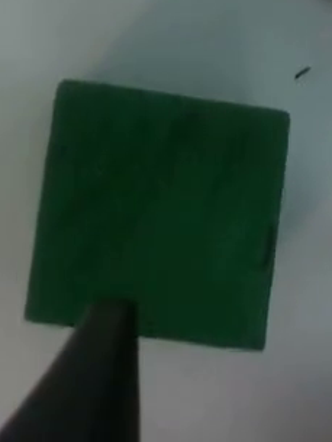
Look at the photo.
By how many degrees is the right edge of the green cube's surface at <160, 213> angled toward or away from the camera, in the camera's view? 2 deg away
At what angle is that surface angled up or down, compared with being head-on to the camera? 2 deg down
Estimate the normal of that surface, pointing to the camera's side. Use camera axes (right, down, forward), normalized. (0.04, 0.04, -1.00)
